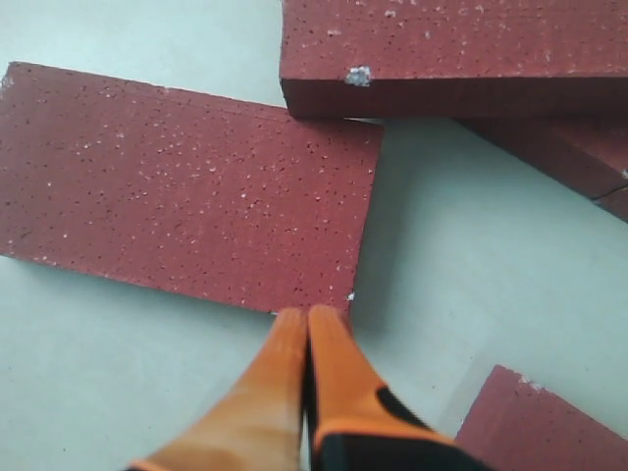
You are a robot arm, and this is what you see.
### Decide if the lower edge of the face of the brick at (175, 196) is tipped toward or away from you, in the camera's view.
toward

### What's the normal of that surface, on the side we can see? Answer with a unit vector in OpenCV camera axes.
x=-0.05, y=-0.12, z=-0.99

